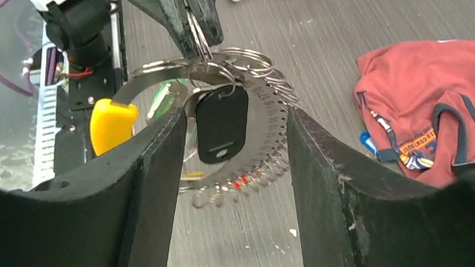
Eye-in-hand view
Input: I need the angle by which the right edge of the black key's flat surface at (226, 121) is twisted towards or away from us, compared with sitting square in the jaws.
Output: 12 degrees away
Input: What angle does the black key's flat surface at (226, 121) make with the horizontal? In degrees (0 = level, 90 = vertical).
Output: 80 degrees
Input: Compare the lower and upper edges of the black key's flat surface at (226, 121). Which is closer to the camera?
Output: upper
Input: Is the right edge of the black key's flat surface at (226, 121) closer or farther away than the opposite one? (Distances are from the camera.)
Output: farther away
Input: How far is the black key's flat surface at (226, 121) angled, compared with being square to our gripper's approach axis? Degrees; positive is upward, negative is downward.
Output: 4
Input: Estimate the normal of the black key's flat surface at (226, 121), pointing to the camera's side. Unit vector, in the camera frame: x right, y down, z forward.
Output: (0.21, 0.80, -0.56)
